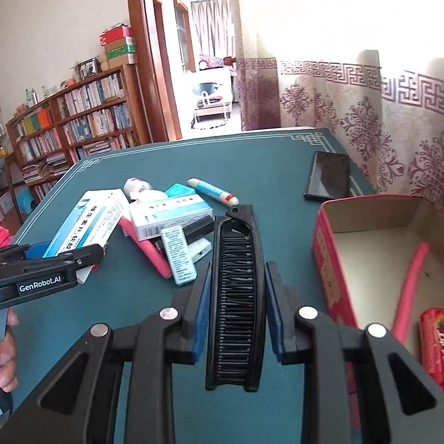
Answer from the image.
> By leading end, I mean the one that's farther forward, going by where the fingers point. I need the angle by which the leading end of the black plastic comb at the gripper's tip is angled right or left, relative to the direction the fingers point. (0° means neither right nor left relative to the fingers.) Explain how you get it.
Ends: upper (240,204); lower (234,391)
Axis, lower to upper (right, down, forward): (0.07, -0.78, 0.62)
Fingers: (0.06, -0.31, 0.95)
Result: 2 deg right.
